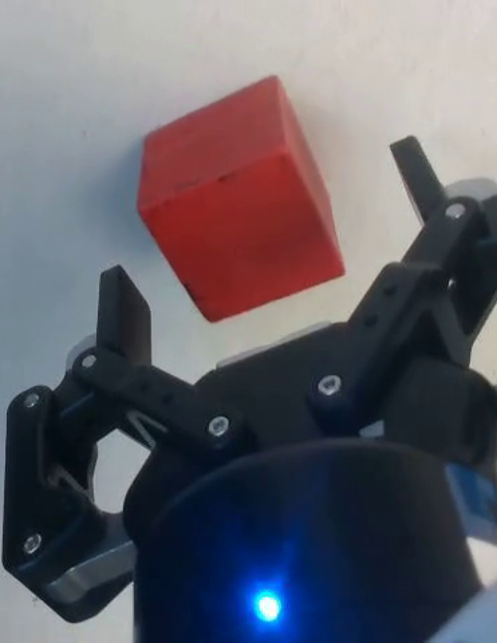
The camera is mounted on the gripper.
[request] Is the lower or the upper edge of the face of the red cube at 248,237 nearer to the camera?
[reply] the upper edge
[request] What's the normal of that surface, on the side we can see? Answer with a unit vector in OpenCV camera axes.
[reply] (0.03, 0.63, -0.78)
